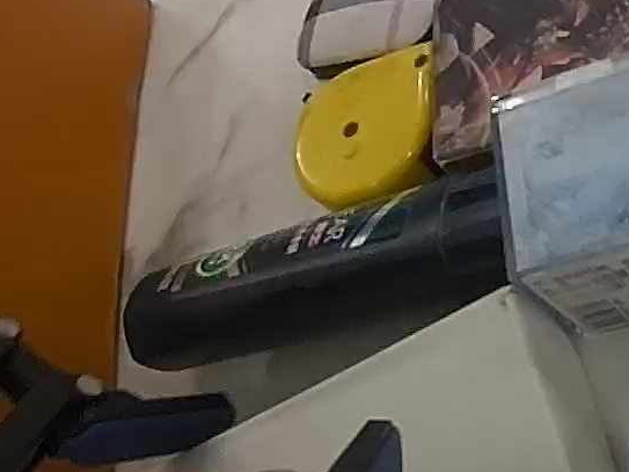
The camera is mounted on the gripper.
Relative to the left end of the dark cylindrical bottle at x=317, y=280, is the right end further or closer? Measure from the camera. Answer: Closer.
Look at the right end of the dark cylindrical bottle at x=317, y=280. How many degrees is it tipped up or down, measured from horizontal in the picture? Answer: 17° up.
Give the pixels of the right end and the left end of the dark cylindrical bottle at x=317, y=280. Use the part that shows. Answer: x=509, y=221 and x=126, y=338
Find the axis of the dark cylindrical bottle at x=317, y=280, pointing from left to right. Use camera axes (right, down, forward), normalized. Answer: (0.79, -0.26, -0.56)
